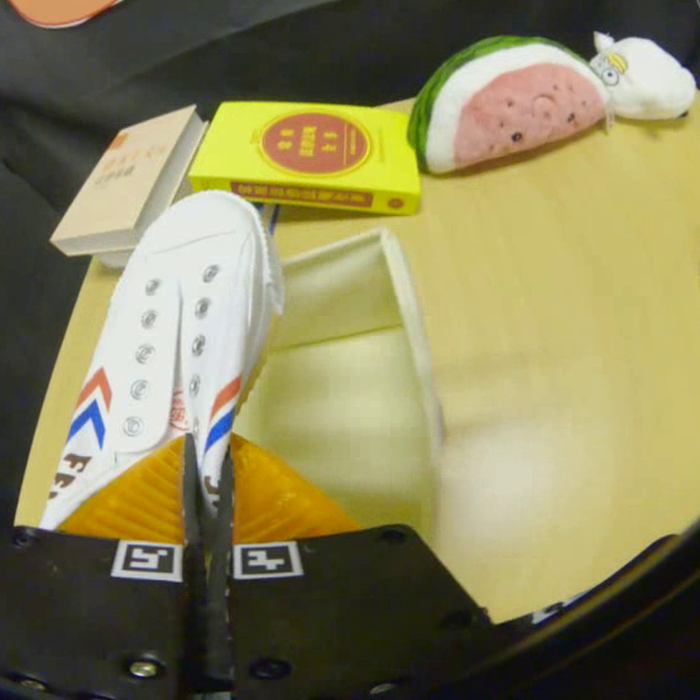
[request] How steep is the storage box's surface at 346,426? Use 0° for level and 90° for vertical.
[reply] 2°
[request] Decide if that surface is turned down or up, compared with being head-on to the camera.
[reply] up
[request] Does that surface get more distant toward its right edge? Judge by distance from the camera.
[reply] nope
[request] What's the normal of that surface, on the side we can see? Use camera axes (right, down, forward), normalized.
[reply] [-0.19, -0.40, -0.90]
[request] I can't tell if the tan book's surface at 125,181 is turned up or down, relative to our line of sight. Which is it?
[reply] up
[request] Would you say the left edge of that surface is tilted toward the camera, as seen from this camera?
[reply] nope
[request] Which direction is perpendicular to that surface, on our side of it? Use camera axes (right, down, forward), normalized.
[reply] [-0.21, -0.35, -0.92]
